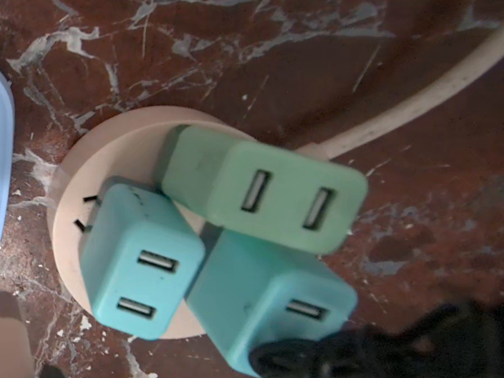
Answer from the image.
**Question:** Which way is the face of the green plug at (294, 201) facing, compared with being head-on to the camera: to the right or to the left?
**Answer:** to the right

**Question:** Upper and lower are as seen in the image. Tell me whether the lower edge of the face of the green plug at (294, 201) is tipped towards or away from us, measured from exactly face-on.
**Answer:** away from us

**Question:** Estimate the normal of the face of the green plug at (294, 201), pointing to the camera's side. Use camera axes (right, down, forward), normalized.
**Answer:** x=0.49, y=0.27, z=-0.83

